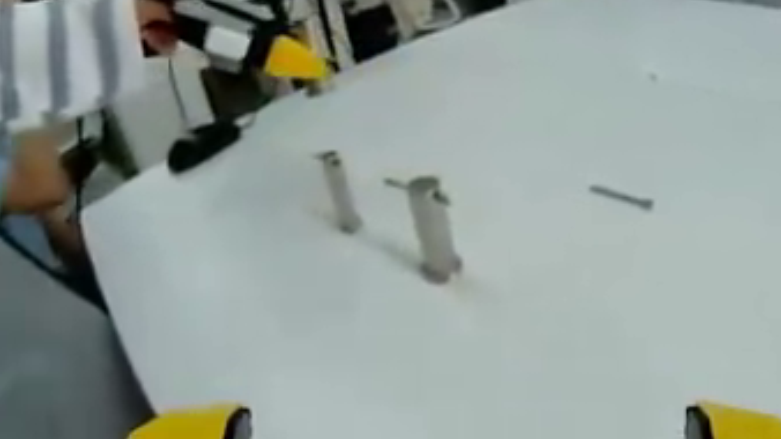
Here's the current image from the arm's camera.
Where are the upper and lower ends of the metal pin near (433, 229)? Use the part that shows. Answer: (421, 176) and (445, 282)
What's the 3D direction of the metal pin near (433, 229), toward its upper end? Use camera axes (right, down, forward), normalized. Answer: [-0.22, -0.81, -0.54]
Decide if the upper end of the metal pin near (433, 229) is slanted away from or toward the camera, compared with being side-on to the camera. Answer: toward the camera
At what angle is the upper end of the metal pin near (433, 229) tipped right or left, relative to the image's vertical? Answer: 12 deg left
